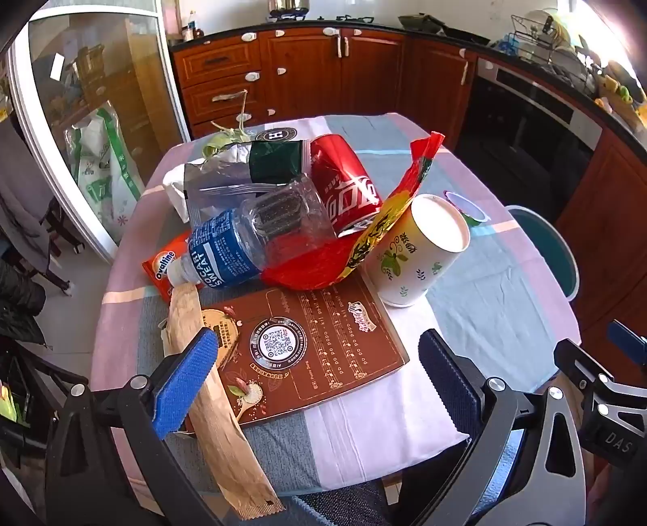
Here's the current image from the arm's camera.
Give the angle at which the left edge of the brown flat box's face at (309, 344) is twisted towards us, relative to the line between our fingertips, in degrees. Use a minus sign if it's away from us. -2
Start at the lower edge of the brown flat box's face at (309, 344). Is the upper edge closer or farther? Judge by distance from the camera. farther
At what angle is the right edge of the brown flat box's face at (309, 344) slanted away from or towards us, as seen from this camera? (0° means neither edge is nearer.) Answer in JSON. {"direction": "towards", "degrees": 3}
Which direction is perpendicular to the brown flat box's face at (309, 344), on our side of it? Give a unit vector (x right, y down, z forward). x=0.00, y=-0.62, z=-0.78
